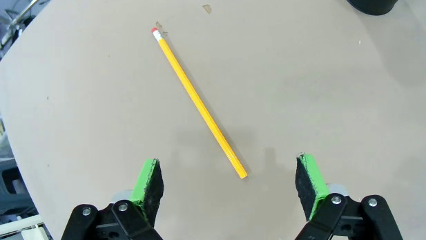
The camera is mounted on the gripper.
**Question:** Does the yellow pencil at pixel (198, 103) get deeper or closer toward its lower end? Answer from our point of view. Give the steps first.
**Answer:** Ends: lower (244, 177); upper (153, 27)
Axis, upper to lower (right, down, forward): (0.52, 0.85, -0.10)
Result: Closer

